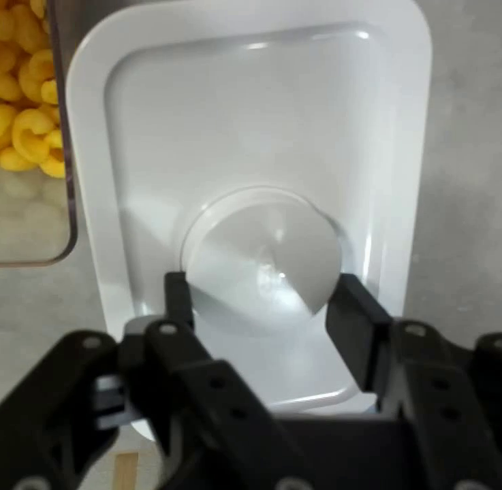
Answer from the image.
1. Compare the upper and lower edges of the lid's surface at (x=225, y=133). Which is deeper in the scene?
Lower.
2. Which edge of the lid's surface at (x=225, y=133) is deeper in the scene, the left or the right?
Right.
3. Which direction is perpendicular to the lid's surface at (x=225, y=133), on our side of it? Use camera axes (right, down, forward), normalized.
[0.21, 0.43, -0.88]
